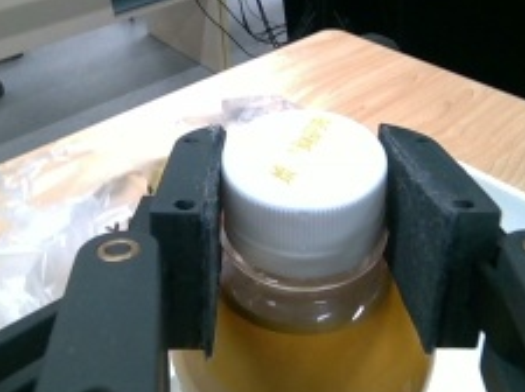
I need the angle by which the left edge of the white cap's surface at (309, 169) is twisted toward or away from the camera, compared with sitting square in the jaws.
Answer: 1 degree away from the camera
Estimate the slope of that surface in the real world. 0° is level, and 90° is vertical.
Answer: 3 degrees
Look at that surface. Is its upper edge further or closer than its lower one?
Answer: further
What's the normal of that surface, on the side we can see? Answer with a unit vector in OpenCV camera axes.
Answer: (0.00, -0.75, -0.66)
